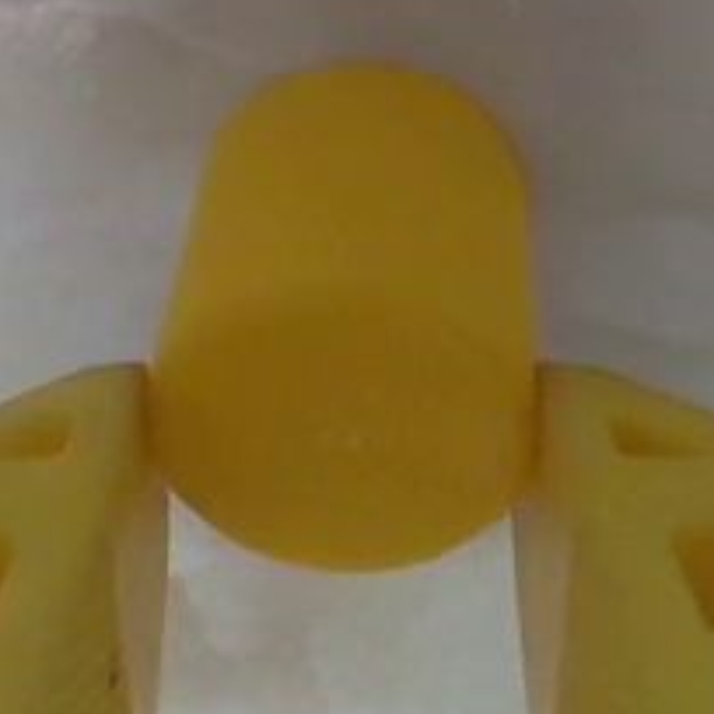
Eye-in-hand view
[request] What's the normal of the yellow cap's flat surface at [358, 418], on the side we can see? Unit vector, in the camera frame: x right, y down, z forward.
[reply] (-0.08, 0.58, -0.81)
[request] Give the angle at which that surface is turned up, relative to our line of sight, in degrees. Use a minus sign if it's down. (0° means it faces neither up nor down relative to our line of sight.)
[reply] -38
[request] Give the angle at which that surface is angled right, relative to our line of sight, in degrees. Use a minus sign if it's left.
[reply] -6
